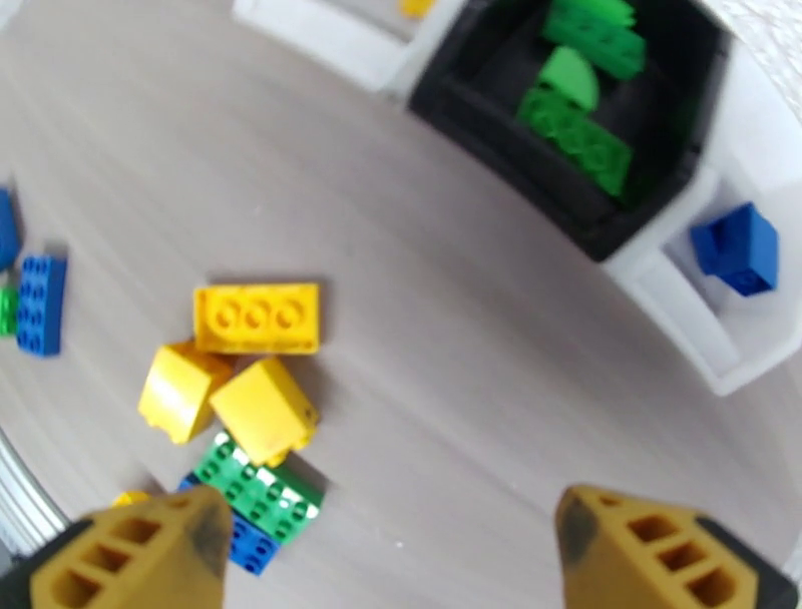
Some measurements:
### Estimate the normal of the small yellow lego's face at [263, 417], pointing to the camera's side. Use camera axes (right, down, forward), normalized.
x=0.05, y=-0.02, z=-1.00

